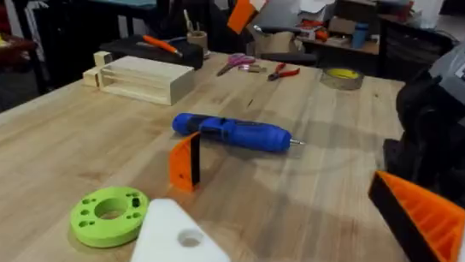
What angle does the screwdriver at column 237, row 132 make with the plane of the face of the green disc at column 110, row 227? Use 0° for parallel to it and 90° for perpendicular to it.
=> 1 deg
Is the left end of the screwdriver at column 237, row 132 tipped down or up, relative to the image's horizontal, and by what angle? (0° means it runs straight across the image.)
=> 12 deg up
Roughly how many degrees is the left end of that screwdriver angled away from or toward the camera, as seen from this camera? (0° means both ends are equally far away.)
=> 15 deg away from the camera
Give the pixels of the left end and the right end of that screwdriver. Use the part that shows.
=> column 172, row 119 and column 303, row 146
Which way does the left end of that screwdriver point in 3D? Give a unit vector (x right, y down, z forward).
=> x=-0.95, y=-0.19, z=0.26
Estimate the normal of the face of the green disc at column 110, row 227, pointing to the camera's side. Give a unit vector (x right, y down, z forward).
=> x=0.06, y=-0.87, z=-0.49
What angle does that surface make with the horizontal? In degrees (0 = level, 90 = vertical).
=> 0 deg
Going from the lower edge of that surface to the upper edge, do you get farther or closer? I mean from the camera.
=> farther
